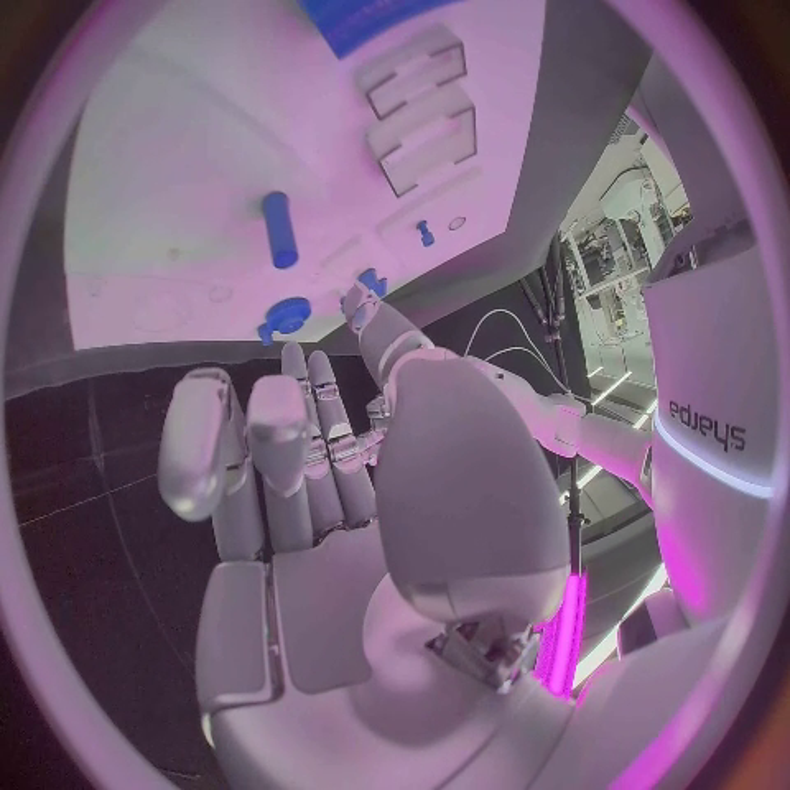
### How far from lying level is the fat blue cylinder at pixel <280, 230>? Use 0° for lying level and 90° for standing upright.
84 deg.

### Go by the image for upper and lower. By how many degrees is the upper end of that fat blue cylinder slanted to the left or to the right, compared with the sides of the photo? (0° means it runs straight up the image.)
Left by 12 deg.

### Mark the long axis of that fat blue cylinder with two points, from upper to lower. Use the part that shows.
<272, 192> and <288, 267>

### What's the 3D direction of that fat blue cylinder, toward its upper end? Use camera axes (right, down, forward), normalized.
(-0.38, -0.92, 0.05)

